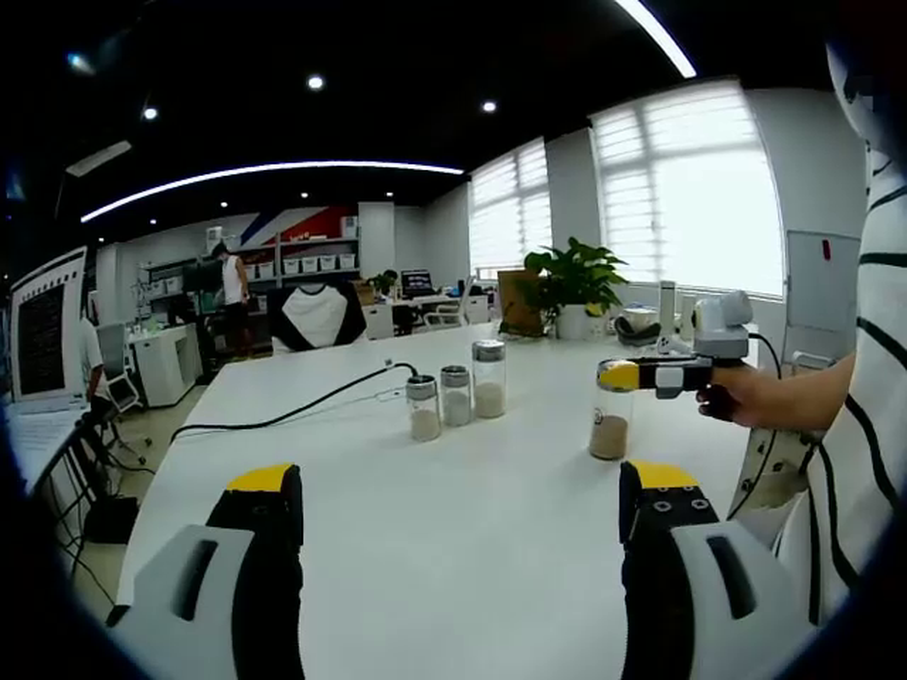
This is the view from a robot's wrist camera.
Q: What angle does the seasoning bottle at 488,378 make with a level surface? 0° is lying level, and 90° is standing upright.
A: 87°
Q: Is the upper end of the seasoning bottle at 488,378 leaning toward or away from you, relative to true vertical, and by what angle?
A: Away from me by 2°
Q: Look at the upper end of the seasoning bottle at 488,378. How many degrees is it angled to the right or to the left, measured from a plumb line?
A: To the left by 1°
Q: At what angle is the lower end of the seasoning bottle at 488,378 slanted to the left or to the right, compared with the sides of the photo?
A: To the right by 2°
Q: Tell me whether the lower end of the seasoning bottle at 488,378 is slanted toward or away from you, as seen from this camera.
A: Away from me
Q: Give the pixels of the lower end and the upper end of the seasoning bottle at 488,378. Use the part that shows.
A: 490,417 and 487,340
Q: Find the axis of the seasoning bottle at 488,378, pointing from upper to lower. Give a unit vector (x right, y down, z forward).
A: [0.07, 0.98, 0.17]
